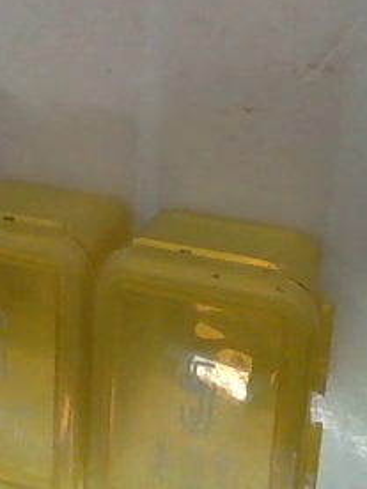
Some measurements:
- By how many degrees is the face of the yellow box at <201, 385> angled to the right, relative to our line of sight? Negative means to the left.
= -16
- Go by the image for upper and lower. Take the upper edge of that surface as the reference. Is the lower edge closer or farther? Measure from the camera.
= Farther.
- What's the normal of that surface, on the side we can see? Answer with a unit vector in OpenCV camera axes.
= (-0.25, 0.38, -0.89)
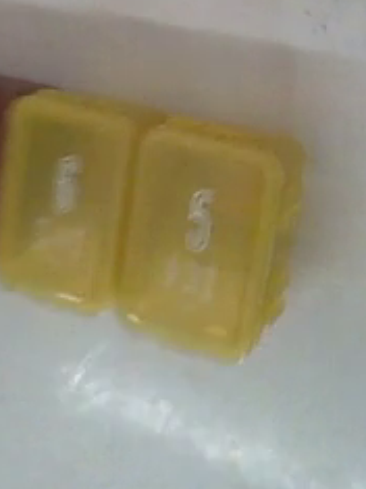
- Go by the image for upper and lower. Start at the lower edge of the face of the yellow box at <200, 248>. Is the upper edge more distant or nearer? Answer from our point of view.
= Nearer.
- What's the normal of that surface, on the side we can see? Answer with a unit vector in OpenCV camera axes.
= (-0.45, 0.19, -0.87)
